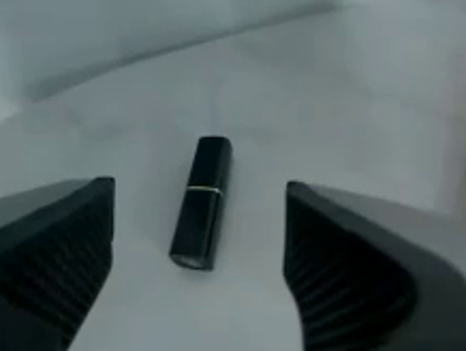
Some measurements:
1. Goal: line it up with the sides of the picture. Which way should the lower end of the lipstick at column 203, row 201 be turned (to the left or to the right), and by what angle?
Turn it 12° to the right.
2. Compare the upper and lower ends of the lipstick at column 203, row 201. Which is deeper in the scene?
The upper end.
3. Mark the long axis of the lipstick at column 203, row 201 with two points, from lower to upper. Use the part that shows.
column 188, row 268 and column 217, row 136
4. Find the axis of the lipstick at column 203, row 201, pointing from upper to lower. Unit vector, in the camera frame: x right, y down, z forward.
(-0.13, 0.85, -0.50)
